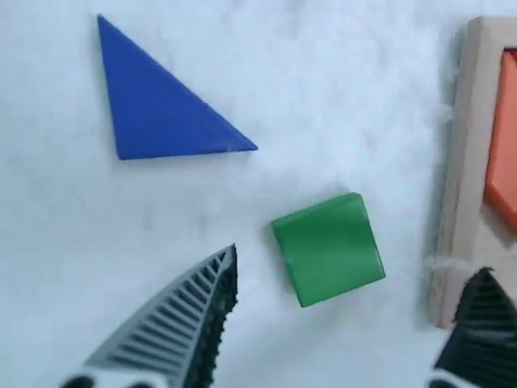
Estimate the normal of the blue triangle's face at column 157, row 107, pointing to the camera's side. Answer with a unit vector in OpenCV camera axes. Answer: [0.09, 0.15, -0.98]
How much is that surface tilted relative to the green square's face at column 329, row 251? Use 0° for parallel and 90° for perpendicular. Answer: 1 degree
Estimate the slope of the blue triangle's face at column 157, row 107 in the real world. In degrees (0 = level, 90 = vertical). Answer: 1 degree
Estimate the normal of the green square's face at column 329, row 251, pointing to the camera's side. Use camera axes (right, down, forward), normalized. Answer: [0.09, 0.13, -0.99]
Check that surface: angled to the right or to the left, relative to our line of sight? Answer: right
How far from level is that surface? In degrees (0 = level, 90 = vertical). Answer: 1 degree
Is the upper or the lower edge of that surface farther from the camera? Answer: lower
